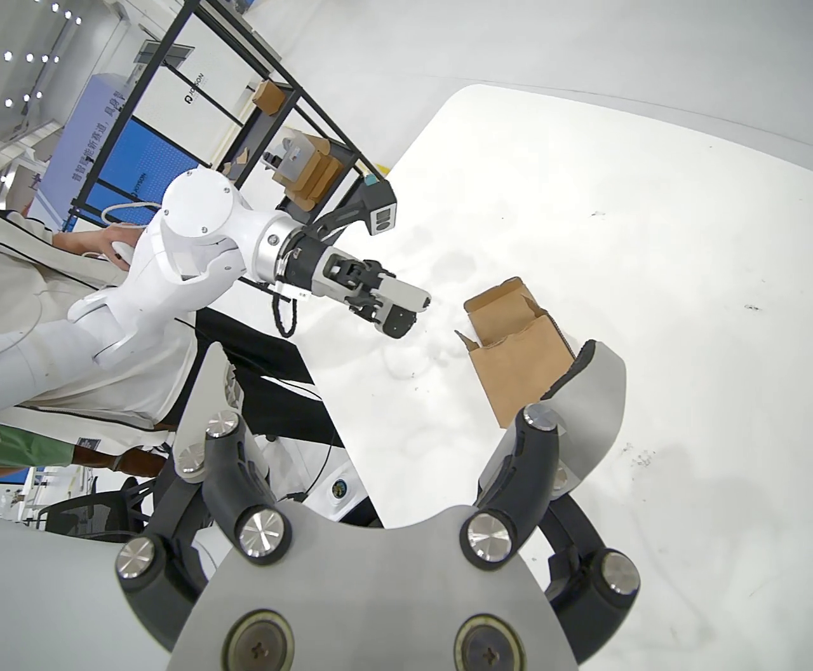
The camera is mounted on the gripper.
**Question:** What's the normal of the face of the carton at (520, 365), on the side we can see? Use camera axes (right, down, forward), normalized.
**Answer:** (-0.56, -0.27, -0.78)

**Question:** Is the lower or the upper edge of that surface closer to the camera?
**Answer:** lower

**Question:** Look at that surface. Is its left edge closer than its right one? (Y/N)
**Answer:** N

